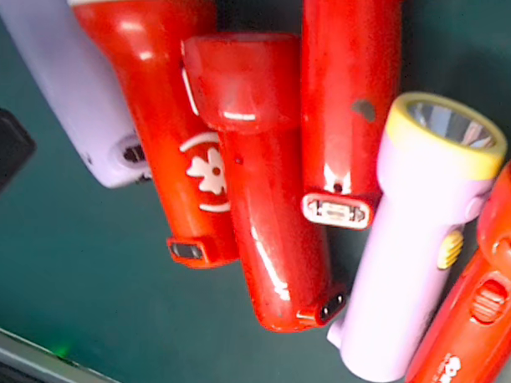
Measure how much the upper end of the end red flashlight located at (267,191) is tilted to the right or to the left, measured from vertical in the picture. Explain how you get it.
Ends: upper (235,33); lower (297,331)
Result: to the left by 12 degrees
